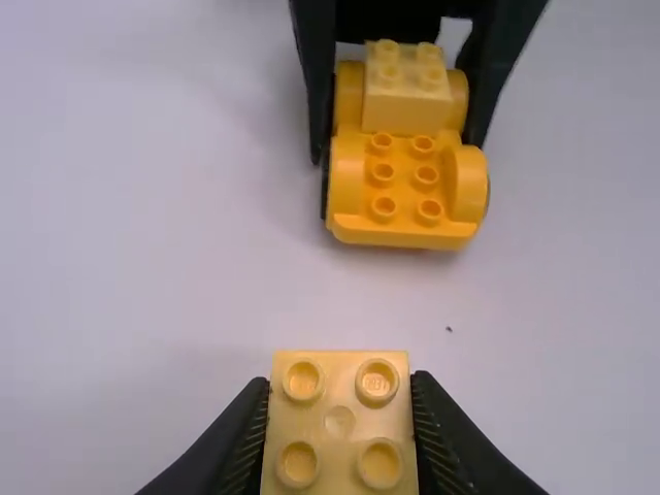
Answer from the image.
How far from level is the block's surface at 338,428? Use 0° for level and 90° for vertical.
8°
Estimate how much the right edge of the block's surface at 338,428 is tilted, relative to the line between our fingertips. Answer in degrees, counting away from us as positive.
-1
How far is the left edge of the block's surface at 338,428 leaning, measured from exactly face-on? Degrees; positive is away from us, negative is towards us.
1
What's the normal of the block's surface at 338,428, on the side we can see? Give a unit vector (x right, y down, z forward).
x=-0.04, y=-0.51, z=-0.86
